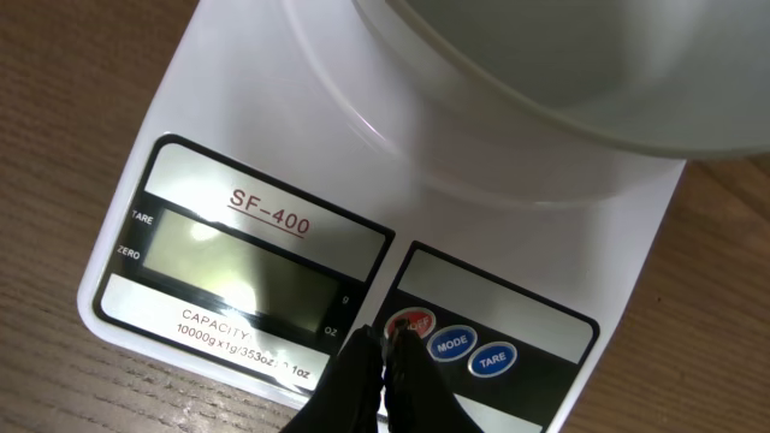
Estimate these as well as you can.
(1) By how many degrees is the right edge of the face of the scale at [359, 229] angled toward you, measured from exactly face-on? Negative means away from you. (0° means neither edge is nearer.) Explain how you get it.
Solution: Normal (right, down, forward): x=0.10, y=0.13, z=-0.99
Result: -2
